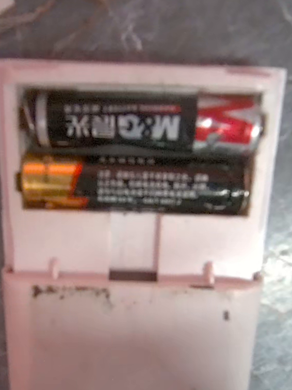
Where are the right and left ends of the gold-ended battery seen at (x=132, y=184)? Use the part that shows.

(x=249, y=187) and (x=17, y=182)

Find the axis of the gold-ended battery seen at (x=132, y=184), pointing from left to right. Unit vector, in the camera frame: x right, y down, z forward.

[1.00, 0.03, 0.04]

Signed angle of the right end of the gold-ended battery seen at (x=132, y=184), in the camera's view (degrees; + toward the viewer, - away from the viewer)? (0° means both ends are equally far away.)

0

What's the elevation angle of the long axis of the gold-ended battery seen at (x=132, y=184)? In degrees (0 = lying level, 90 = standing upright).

0°.

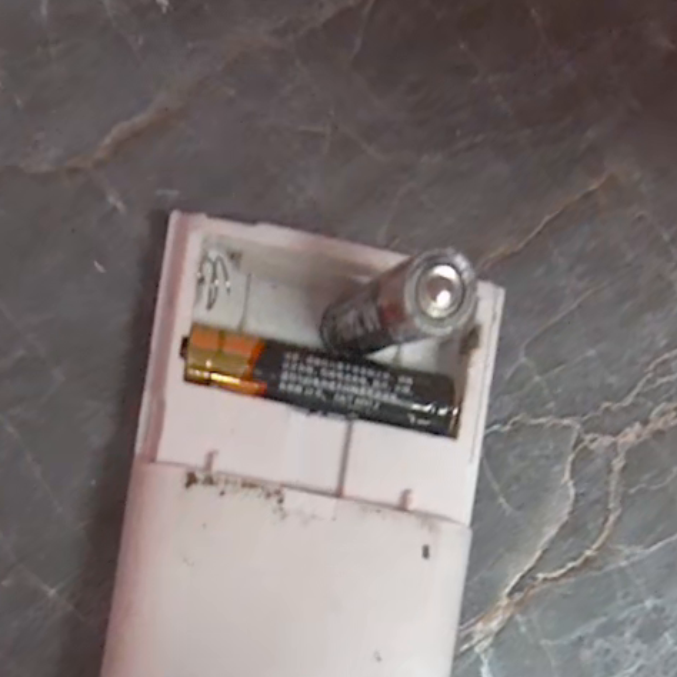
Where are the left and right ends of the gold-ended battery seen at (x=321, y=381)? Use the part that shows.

(x=182, y=351) and (x=460, y=411)

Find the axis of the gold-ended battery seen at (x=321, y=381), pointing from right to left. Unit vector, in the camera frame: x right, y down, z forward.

[-0.96, -0.20, -0.19]

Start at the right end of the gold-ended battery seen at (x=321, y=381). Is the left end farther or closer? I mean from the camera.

Closer.

